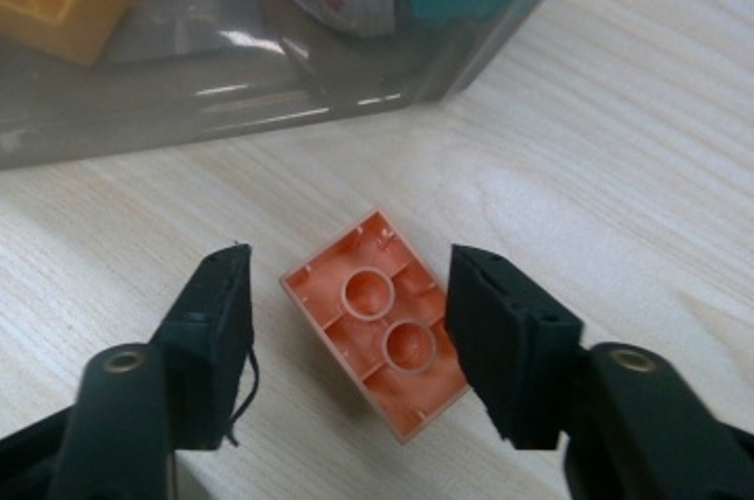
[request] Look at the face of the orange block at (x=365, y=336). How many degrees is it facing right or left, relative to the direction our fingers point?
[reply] 1 degree right
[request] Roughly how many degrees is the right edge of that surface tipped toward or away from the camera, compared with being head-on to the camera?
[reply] 8 degrees away
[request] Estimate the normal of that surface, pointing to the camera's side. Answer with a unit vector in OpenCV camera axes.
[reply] (0.17, -0.23, -0.96)
